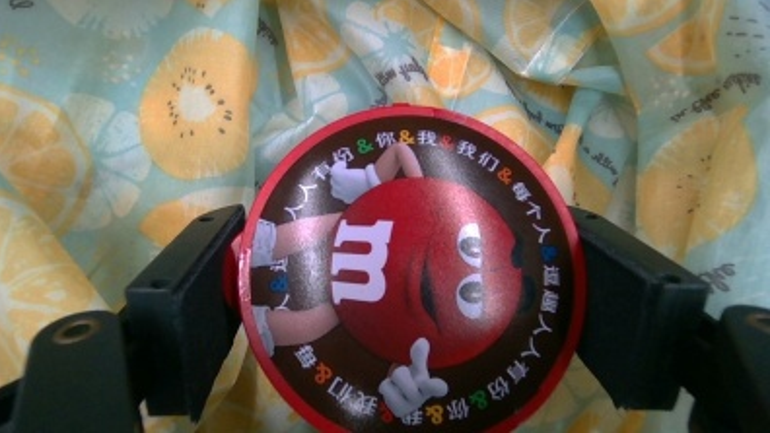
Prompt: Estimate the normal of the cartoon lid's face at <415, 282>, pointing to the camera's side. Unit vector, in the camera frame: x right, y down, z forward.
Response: [0.07, -0.05, -1.00]

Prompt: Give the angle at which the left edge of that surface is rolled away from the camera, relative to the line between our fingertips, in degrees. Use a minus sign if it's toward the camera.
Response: 0

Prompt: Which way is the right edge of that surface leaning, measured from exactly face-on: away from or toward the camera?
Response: Away from the camera.

